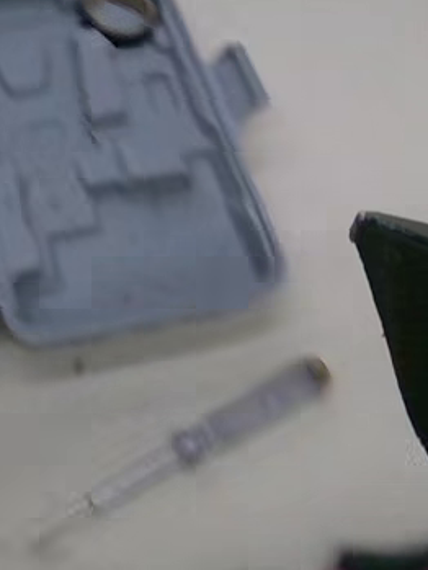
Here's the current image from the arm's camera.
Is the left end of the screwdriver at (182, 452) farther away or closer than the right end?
closer
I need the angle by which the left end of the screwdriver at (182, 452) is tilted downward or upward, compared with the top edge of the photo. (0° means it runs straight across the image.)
30 degrees down
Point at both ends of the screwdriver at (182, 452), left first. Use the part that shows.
(31, 538) and (327, 368)
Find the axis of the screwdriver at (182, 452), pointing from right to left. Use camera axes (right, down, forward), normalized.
x=-0.84, y=0.44, z=-0.32
